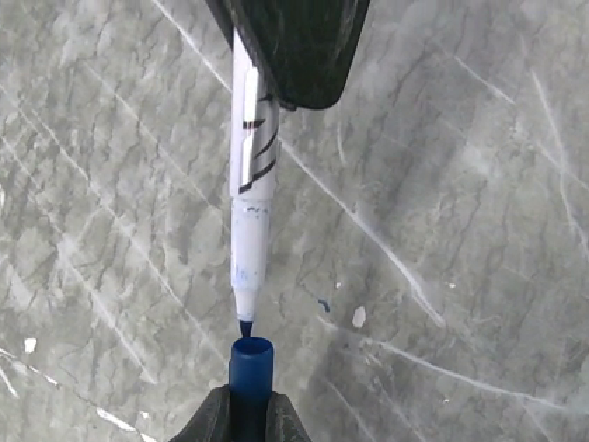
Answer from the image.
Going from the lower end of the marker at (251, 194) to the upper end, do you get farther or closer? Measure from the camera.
closer
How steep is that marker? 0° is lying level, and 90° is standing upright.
29°
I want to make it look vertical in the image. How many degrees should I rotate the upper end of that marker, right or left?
turn it 2° left
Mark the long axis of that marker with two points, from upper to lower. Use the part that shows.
(257, 33) and (246, 336)
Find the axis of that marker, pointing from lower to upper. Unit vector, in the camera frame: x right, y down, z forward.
(0.06, -0.98, -0.20)
